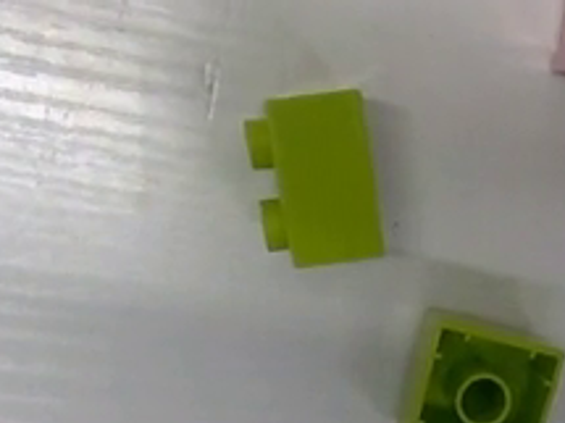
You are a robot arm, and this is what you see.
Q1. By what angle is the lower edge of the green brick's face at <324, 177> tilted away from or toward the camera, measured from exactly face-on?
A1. 0°

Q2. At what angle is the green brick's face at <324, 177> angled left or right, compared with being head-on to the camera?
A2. 2° right

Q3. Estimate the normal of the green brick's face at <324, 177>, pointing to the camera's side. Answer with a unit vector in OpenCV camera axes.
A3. (0.00, 0.04, -1.00)

